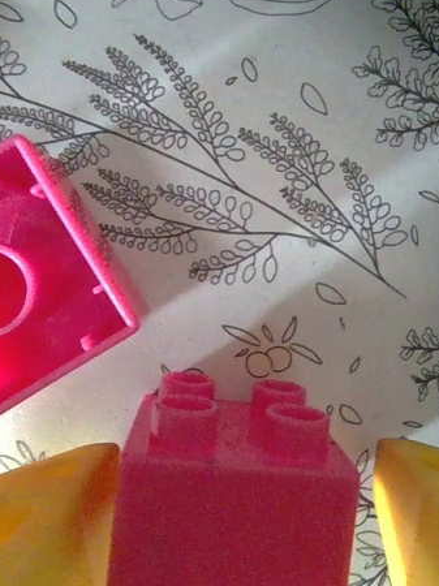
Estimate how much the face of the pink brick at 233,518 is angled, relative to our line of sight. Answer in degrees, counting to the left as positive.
-2
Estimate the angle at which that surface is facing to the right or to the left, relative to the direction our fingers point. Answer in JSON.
{"direction": "right", "degrees": 3}
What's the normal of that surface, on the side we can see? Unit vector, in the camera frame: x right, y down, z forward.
x=0.00, y=0.06, z=-1.00
